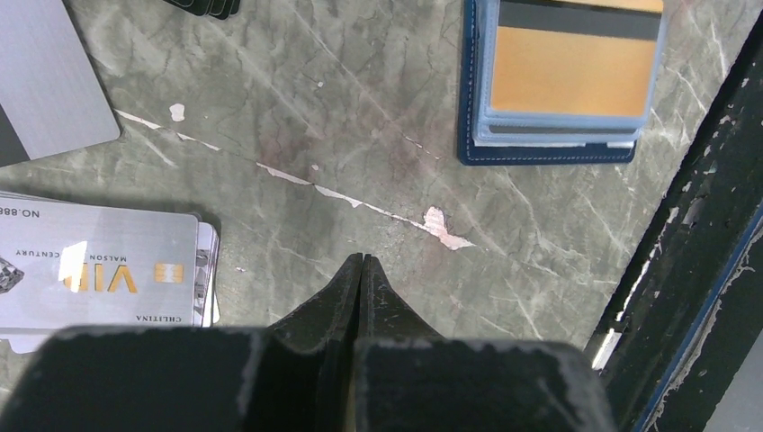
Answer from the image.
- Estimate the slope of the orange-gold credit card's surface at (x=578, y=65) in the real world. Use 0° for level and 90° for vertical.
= 2 deg
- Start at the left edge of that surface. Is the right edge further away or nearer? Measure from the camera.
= further away
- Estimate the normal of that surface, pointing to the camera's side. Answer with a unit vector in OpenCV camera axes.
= [0.23, 0.24, -0.94]
